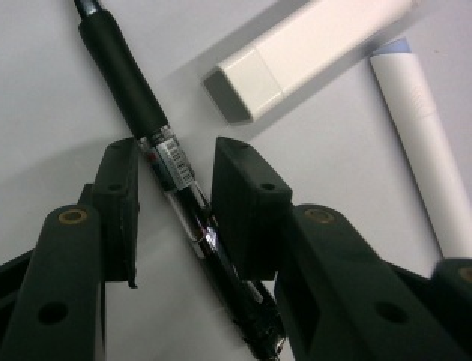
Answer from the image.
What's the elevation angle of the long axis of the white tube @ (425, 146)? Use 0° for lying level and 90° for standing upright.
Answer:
0°
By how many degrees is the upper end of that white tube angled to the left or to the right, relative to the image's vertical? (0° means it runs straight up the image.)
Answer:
to the left by 20°
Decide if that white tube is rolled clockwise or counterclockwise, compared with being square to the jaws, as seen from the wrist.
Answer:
counterclockwise
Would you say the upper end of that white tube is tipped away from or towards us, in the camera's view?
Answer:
towards us
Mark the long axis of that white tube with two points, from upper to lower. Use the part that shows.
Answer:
(388, 44) and (467, 256)
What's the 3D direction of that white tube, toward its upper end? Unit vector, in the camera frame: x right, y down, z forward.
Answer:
x=-0.39, y=-0.89, z=-0.23
